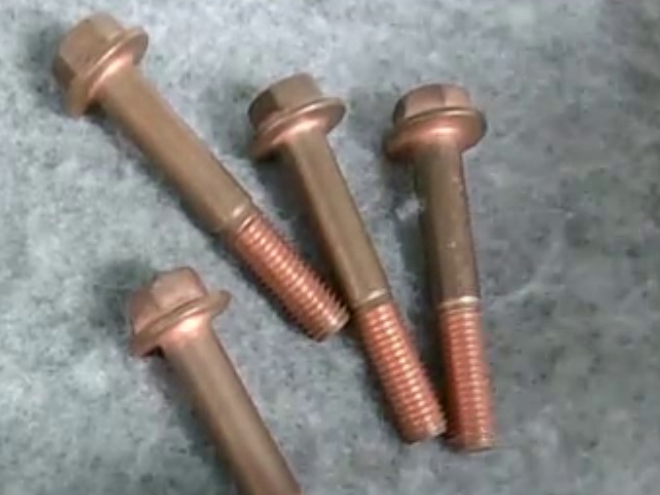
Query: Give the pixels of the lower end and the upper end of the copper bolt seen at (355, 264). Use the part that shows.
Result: (428, 438) and (280, 81)
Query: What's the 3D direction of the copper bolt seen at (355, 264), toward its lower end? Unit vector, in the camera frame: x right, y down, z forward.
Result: (0.39, 0.89, -0.23)
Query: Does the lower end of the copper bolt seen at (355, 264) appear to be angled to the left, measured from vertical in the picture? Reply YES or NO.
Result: NO
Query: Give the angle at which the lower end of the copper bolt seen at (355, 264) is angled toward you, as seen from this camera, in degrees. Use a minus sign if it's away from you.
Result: 12
